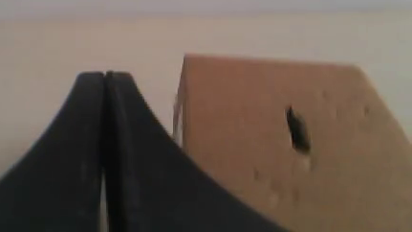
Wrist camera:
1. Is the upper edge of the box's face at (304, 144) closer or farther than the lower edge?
farther
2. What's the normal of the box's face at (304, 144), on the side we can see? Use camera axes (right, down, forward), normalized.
[0.06, -0.82, -0.56]
